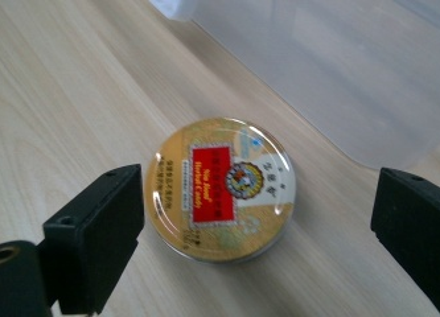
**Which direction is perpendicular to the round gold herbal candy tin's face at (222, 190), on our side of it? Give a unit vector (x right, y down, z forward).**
[-0.07, -0.42, -0.91]

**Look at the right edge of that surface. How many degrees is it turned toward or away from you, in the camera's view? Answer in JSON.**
{"direction": "toward", "degrees": 4}

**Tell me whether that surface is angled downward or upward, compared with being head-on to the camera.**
Up

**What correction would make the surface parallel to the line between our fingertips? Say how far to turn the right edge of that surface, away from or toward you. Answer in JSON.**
{"turn": "away", "degrees": 3}

